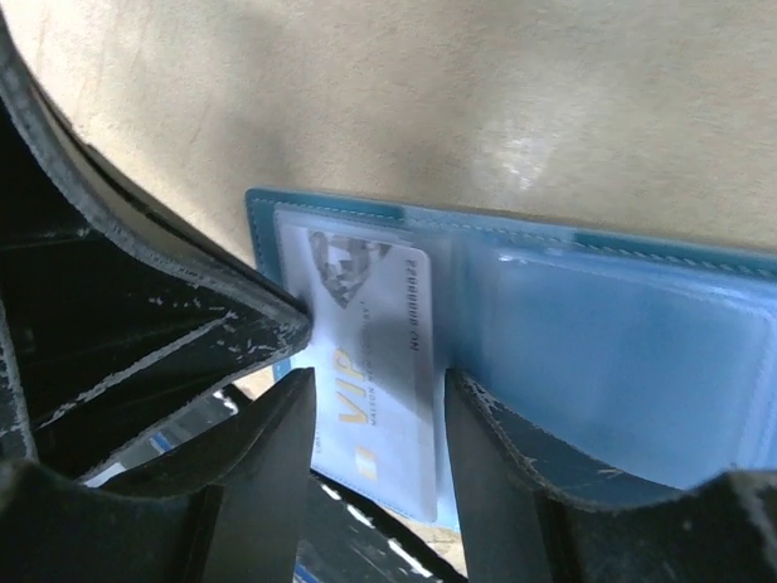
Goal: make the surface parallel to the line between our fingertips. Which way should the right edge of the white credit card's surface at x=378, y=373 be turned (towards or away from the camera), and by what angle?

turn it 34° away from the camera

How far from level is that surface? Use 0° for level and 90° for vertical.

2°

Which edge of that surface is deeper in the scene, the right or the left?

the left edge

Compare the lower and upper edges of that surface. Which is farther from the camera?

the lower edge

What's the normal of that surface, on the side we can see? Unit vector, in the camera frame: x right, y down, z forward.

[-0.55, 0.34, -0.76]

